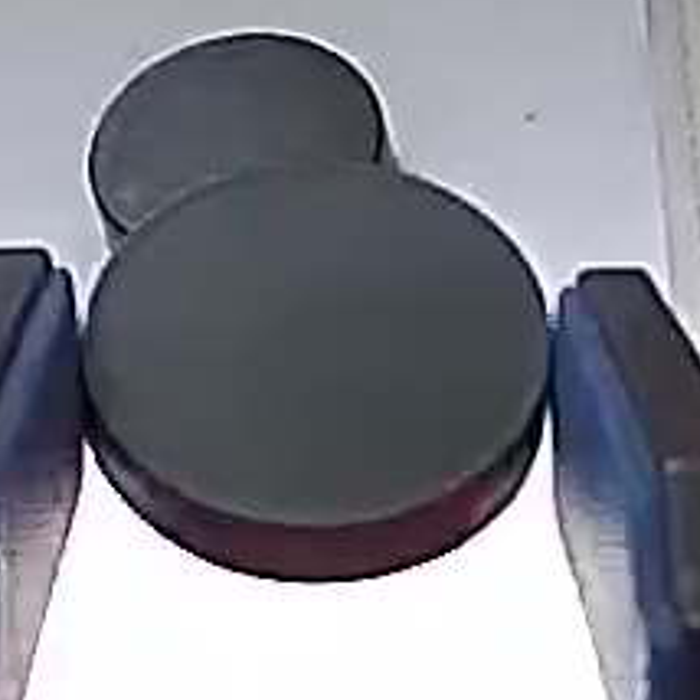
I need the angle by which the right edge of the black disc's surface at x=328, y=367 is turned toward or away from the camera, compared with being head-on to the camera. Toward by 4 degrees.
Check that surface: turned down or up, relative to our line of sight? Up.
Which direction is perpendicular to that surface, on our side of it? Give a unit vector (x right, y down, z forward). (-0.05, -0.50, -0.86)
